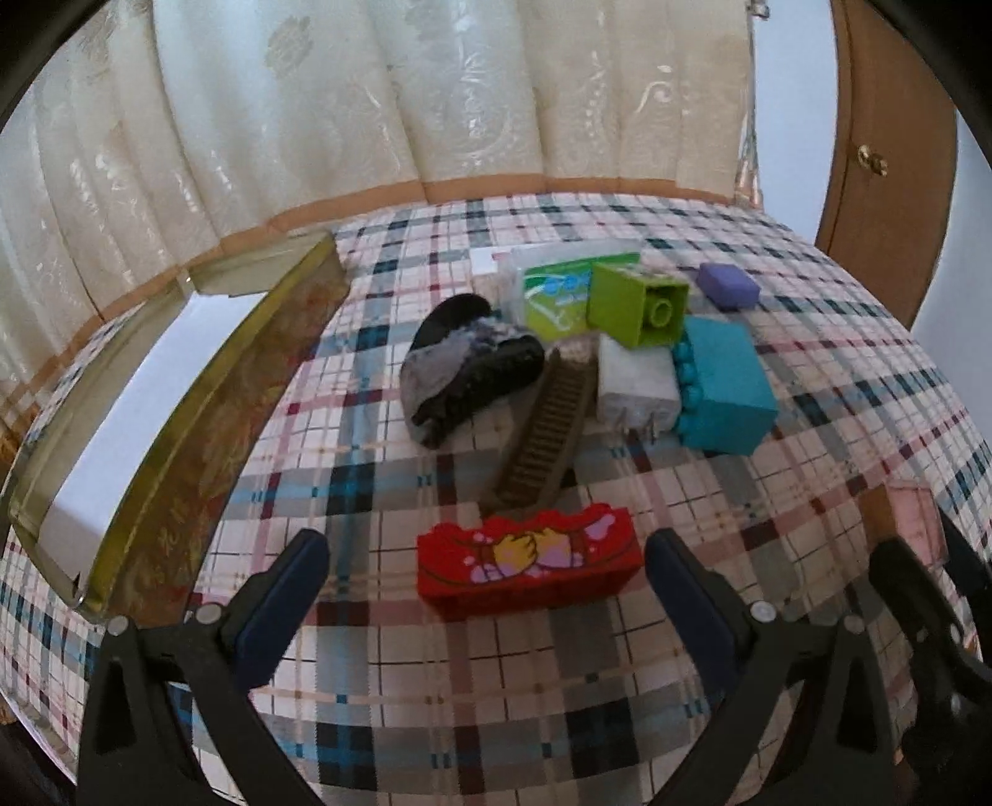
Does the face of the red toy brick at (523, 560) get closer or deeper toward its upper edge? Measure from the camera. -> Deeper
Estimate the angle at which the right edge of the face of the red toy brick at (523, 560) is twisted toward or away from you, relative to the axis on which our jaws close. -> Toward by 5°
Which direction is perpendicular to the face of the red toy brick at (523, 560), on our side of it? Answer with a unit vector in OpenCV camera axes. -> [-0.05, -0.68, -0.73]
